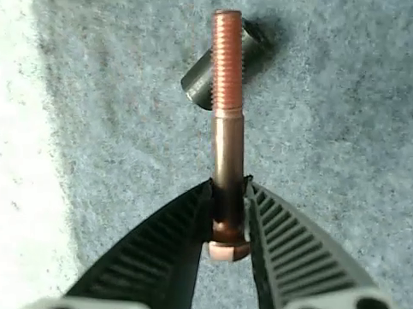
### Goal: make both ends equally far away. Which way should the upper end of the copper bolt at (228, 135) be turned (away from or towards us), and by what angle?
turn it away from us by 9 degrees

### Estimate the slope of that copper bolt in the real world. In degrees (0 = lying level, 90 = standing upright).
13 degrees

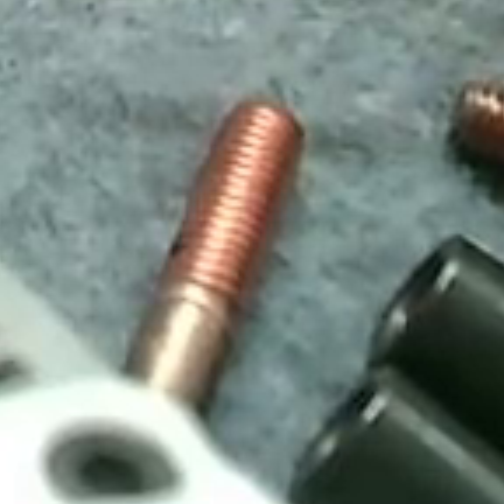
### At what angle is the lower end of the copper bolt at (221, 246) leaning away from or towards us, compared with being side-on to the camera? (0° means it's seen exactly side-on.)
towards by 31 degrees

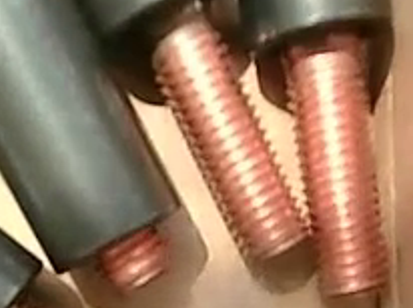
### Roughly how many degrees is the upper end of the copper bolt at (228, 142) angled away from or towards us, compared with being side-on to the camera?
away by 2 degrees

